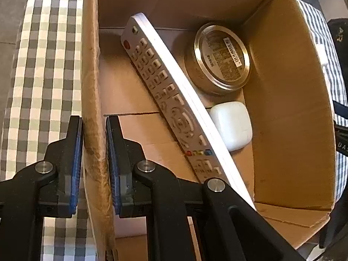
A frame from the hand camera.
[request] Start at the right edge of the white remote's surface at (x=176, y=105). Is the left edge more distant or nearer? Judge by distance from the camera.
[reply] more distant
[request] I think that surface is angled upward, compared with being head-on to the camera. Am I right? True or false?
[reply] false
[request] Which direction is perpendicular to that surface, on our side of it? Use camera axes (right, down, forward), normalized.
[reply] [-0.70, 0.48, -0.52]
